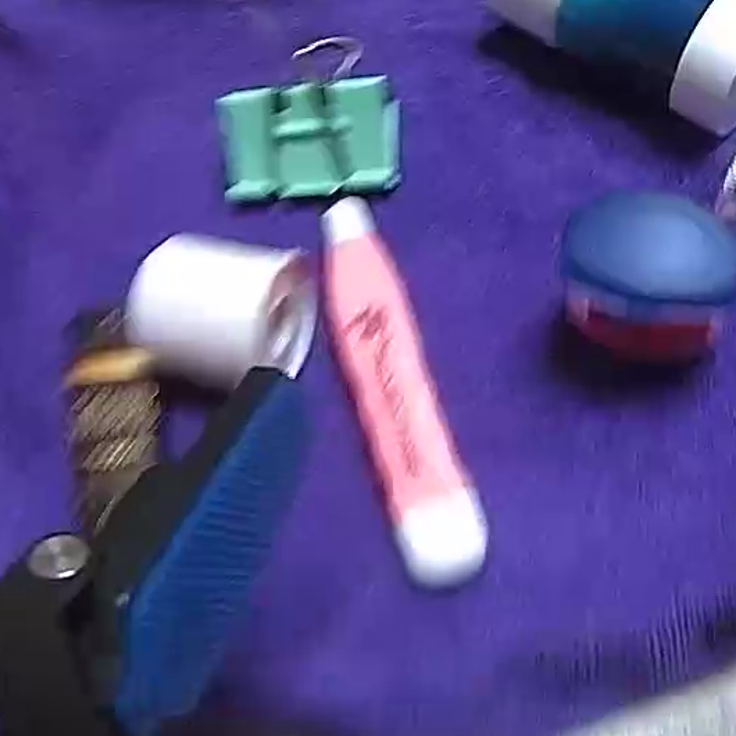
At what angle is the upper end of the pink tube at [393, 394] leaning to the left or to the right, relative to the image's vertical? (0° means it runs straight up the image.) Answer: To the left by 17°
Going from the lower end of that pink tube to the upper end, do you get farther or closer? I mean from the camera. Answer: Farther
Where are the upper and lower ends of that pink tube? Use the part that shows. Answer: [338, 200] and [458, 584]
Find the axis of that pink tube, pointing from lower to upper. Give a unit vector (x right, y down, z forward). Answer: [-0.24, -0.87, 0.43]
